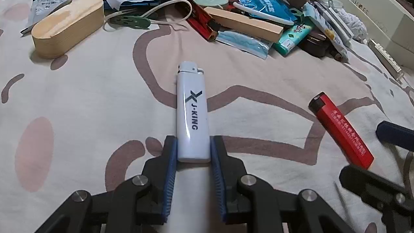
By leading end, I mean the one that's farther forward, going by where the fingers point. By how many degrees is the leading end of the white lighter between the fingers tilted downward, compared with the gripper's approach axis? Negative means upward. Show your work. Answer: Ends: upper (188,61); lower (196,162)
Axis, lower to upper (right, down, forward): x=-0.10, y=-0.84, z=0.53
Fingers: x=-0.08, y=-0.38, z=0.92
Result: -35
